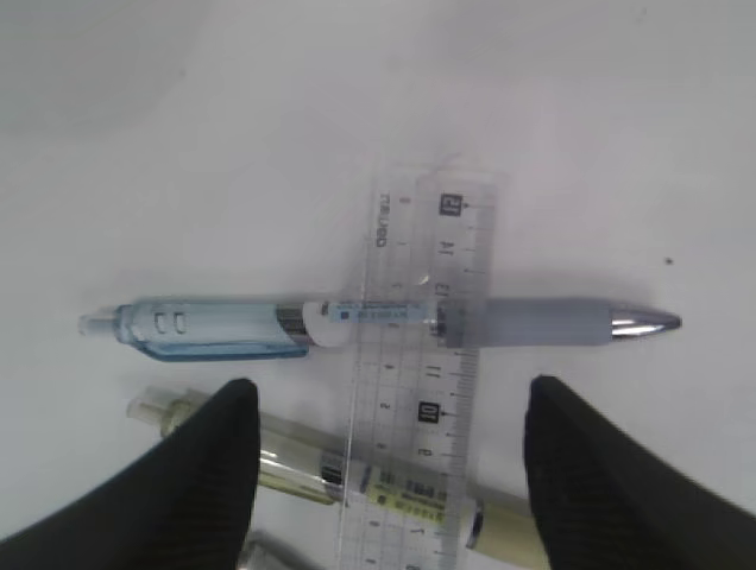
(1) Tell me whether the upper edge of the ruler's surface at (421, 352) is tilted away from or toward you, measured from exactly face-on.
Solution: Toward.
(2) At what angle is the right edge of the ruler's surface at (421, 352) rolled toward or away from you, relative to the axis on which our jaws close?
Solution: 7° toward.
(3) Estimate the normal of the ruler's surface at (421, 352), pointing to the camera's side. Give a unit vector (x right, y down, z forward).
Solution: x=-0.14, y=0.13, z=-0.98
